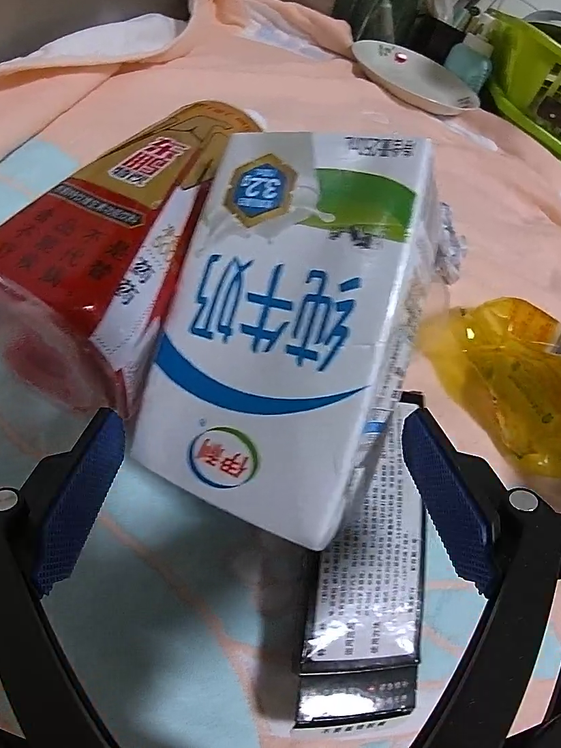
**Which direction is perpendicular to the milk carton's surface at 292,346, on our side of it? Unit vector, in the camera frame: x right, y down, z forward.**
(-0.40, -0.06, -0.92)

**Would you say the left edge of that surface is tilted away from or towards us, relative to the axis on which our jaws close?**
away

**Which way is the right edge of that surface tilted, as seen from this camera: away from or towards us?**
towards

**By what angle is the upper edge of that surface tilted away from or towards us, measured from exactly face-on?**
away by 8°

